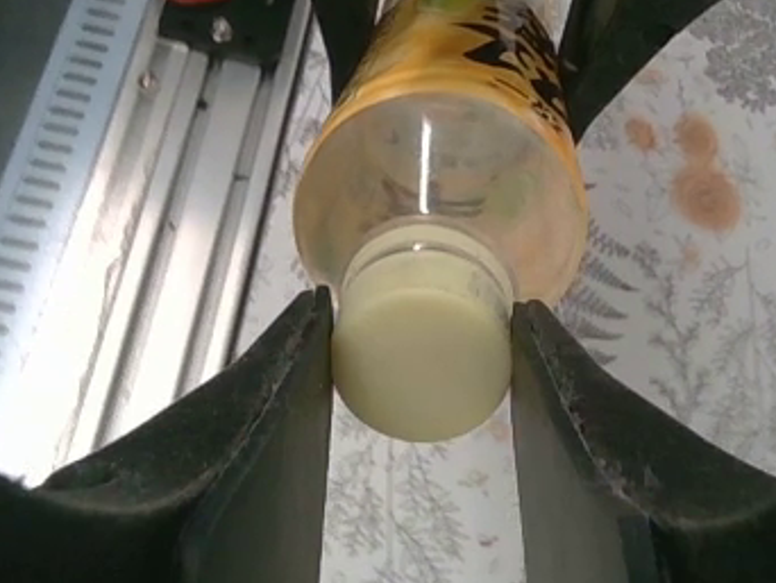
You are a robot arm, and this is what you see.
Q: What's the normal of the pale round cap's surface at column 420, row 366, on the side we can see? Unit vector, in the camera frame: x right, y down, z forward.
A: x=-0.08, y=0.52, z=-0.85
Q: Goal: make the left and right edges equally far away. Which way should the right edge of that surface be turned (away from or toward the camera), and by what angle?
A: Turn it 3° away from the camera
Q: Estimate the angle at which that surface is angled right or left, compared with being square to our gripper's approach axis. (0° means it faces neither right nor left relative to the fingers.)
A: 2° left
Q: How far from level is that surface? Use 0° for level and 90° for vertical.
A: 53°
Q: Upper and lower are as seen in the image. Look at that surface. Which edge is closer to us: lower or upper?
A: Upper
